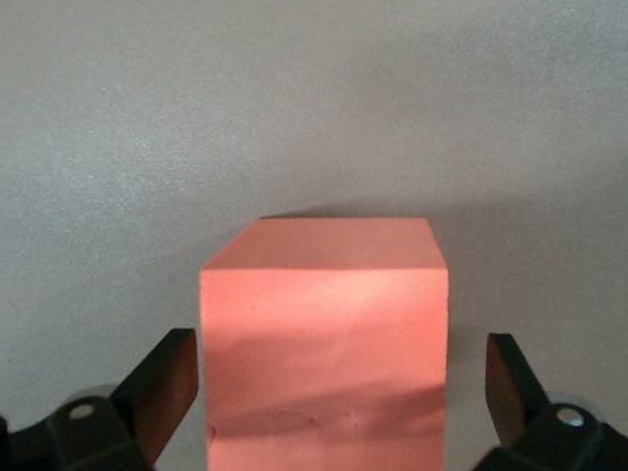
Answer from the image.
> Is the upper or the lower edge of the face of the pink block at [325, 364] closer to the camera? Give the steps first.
Normal (right, down, forward): x=-0.11, y=0.24, z=-0.96
Result: Upper
